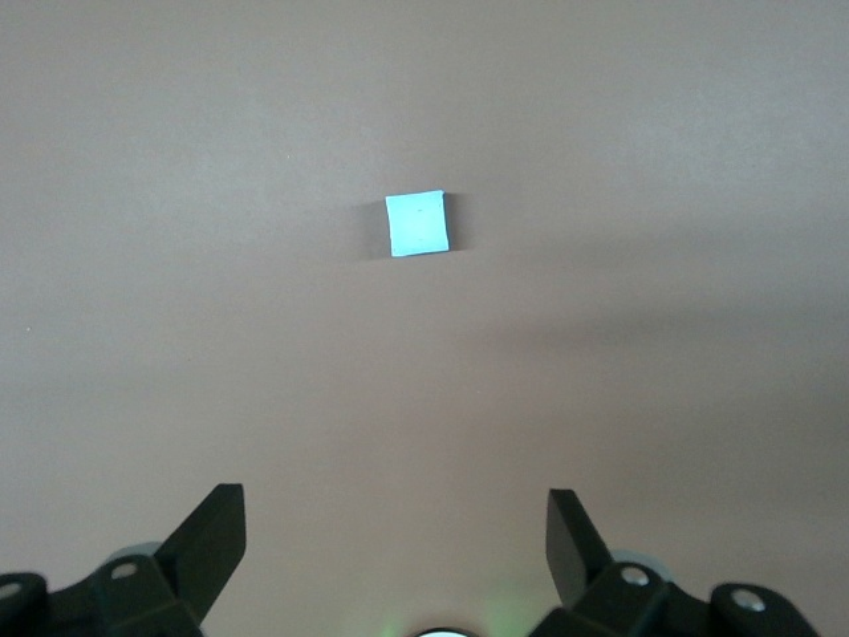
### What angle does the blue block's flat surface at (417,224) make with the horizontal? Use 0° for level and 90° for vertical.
4 degrees.

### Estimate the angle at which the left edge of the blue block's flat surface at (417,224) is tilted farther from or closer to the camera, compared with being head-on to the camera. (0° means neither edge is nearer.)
Closer by 1 degree.

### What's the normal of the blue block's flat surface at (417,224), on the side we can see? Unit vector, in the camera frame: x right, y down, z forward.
(0.03, 0.23, -0.97)

